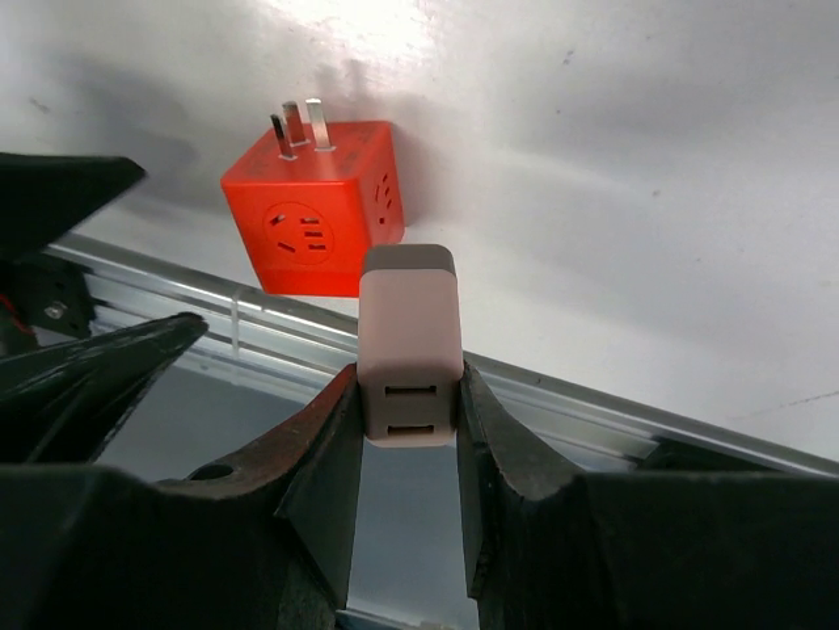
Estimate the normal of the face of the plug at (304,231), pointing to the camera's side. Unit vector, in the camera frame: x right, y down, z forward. x=-0.18, y=0.66, z=-0.73
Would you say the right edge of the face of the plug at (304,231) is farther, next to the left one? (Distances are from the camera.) No
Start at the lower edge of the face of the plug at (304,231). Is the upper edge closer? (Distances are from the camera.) Yes
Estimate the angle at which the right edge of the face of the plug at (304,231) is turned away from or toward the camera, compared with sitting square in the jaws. Toward by 9°
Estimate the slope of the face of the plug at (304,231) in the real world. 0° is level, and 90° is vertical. 1°
